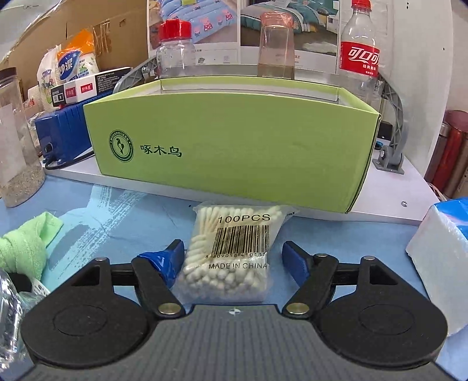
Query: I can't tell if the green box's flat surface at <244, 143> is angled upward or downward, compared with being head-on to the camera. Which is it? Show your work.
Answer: Normal (right, down, forward): (-0.29, 0.55, -0.78)
Result: Downward.
